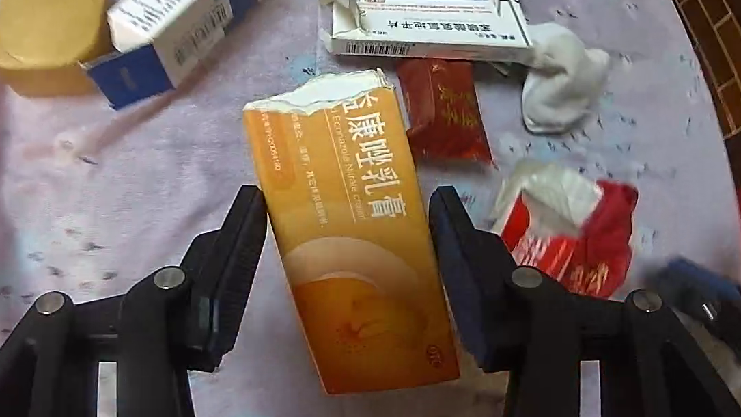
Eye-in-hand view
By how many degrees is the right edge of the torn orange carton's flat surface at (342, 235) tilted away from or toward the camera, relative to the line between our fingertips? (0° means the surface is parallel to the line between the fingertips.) toward by 8 degrees
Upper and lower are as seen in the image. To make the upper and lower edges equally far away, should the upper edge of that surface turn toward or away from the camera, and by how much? turn it away from the camera by 12 degrees
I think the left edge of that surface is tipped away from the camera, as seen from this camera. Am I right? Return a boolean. true
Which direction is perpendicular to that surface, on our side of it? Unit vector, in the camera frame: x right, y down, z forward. (-0.08, 0.14, -0.99)
